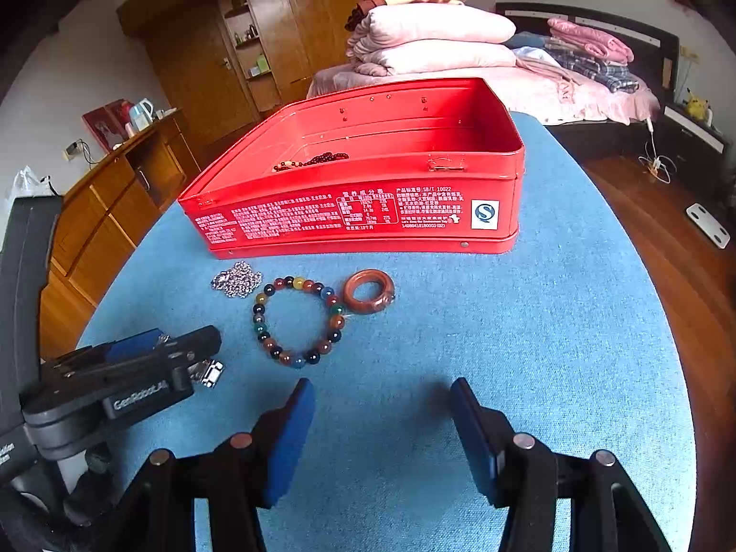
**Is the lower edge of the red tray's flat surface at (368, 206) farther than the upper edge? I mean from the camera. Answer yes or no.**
yes

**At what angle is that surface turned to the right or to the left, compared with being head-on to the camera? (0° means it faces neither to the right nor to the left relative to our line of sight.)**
left by 16°

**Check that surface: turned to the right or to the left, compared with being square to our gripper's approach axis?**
left

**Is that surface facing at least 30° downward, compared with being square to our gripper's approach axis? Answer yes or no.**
yes

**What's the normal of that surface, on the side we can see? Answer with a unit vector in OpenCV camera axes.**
(-0.22, 0.74, -0.64)

